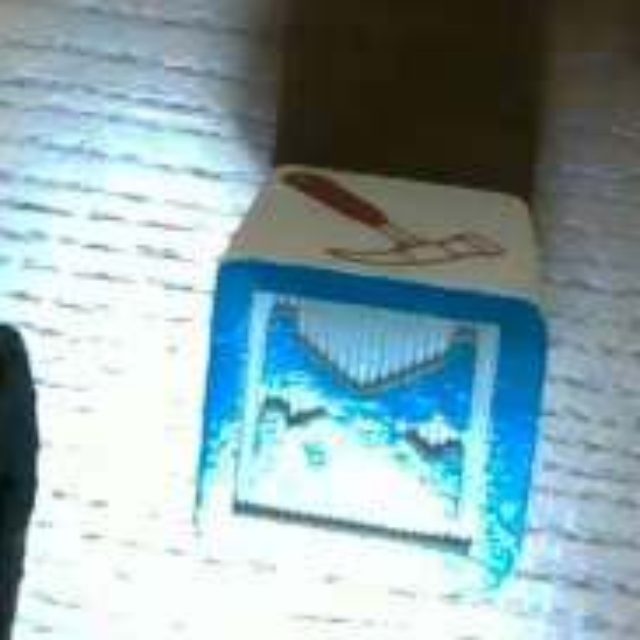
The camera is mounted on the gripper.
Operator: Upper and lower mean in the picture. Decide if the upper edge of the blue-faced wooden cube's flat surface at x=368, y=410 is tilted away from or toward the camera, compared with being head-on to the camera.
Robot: Toward the camera
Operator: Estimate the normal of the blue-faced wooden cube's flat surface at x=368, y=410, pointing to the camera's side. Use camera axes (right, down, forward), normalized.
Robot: x=-0.10, y=0.39, z=-0.92
